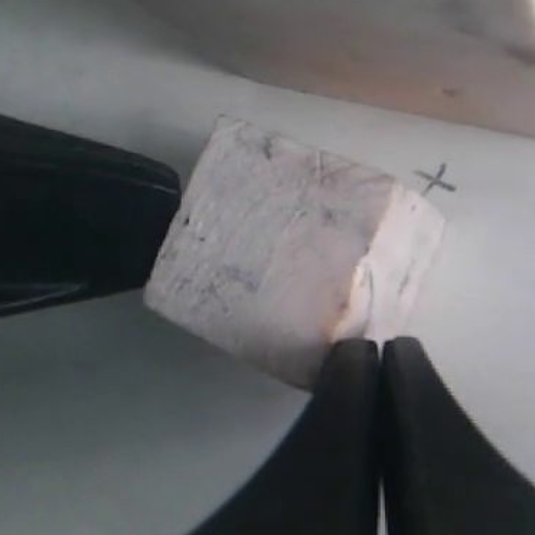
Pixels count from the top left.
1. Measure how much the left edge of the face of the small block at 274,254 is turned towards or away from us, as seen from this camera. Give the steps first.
Normal (right, down, forward): (-0.46, -0.08, -0.88)
Result: Away by 27°.
